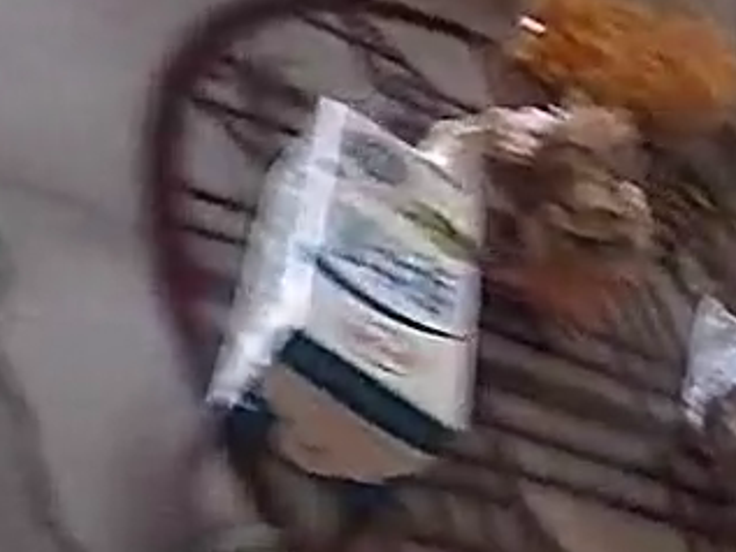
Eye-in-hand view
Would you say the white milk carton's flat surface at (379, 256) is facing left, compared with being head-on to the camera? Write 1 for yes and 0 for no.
0
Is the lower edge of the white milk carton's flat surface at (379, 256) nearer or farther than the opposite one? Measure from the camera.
nearer
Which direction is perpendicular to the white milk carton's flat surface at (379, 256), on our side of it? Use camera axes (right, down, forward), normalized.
x=0.54, y=-0.66, z=-0.53
